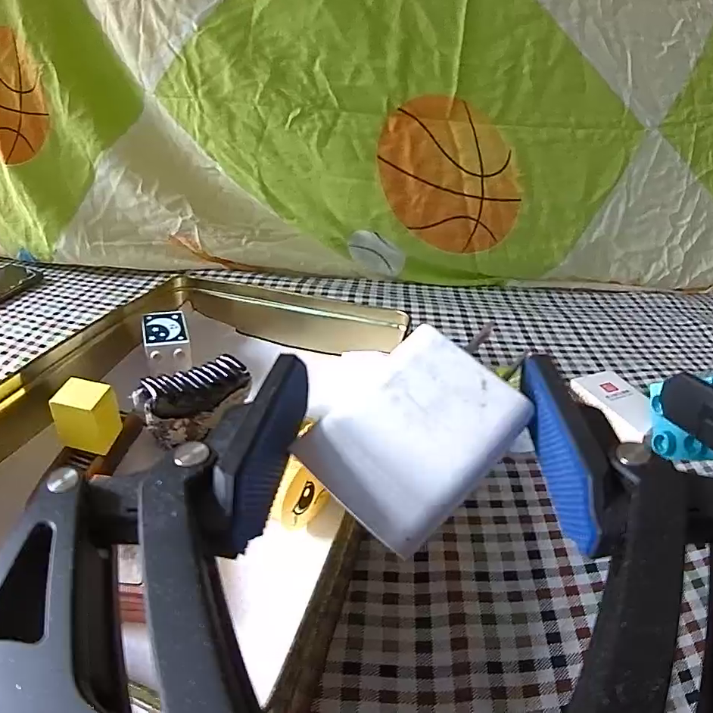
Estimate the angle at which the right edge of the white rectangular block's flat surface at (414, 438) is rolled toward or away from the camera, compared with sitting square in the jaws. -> 0°
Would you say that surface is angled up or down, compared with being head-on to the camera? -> Up
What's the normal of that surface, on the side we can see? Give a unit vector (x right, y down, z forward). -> x=-0.09, y=-0.43, z=-0.90
